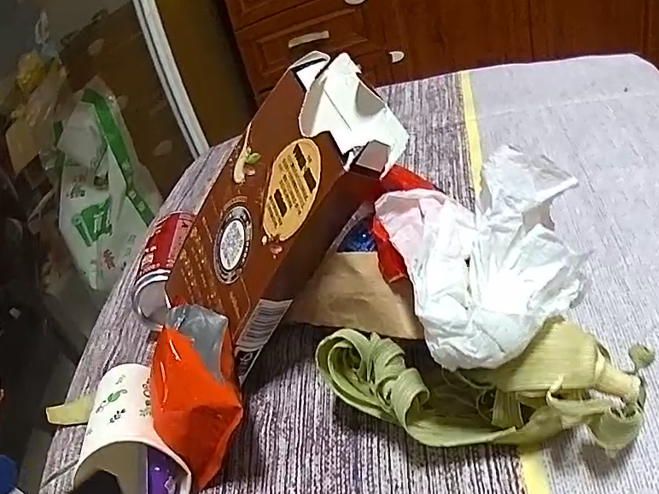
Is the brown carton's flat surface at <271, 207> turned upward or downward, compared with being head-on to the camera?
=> Up
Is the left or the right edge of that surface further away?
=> Left
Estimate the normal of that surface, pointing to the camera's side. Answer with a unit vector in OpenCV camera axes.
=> [-0.76, -0.15, -0.64]
